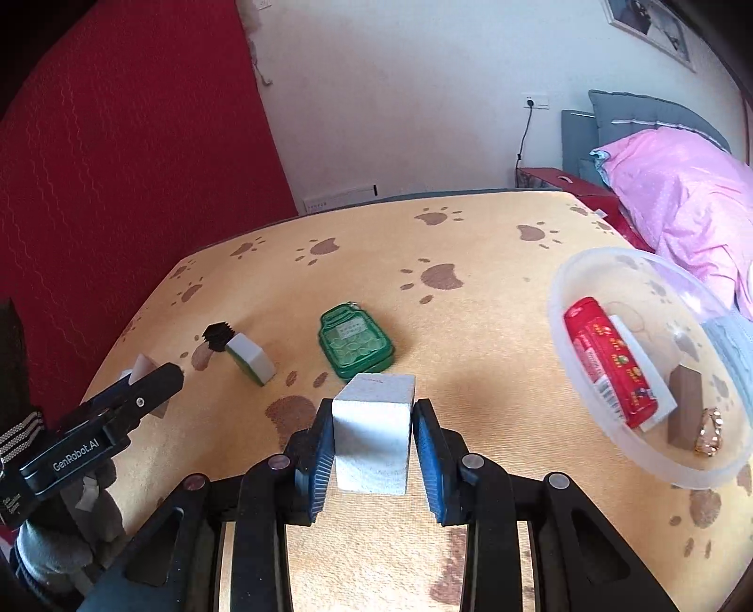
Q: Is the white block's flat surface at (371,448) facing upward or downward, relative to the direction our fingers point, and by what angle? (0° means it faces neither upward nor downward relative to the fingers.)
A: upward by 6°
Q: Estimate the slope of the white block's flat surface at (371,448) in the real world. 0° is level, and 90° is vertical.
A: 54°
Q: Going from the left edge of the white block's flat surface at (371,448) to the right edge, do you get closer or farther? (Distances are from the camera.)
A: closer
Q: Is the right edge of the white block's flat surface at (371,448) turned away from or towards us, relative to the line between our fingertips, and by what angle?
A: towards us by 7°
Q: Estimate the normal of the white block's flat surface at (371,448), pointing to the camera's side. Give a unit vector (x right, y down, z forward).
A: x=-0.12, y=0.07, z=-0.99
